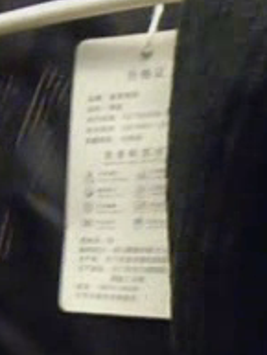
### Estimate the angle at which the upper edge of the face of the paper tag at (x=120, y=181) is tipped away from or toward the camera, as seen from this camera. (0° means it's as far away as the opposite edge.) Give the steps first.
Normal (right, down, forward): [-0.37, -0.13, -0.92]
Result: 8 degrees away from the camera

